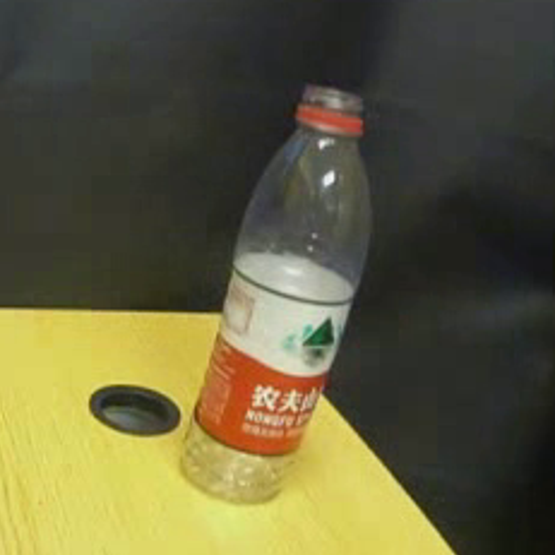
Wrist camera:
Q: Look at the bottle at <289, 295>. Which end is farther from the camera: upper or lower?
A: the lower end
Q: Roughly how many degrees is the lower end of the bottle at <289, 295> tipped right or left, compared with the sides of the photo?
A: left by 16°
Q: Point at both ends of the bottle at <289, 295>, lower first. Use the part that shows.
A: <218, 496> and <334, 90>
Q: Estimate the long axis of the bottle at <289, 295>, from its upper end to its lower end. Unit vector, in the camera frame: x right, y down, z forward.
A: [-0.26, 0.95, 0.14]
